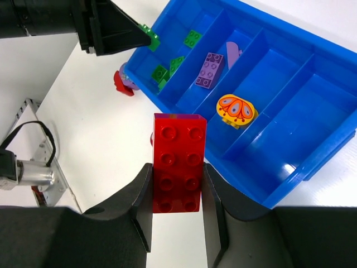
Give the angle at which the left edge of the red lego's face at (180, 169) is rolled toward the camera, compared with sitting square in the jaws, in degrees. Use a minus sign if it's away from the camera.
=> 6
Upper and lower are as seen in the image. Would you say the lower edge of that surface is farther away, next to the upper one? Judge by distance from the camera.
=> Yes
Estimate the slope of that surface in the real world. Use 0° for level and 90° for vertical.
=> 45°
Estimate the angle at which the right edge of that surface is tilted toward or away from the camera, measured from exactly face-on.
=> Away from the camera by 7°
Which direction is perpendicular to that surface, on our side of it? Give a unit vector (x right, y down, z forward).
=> (0.10, 0.22, -0.97)
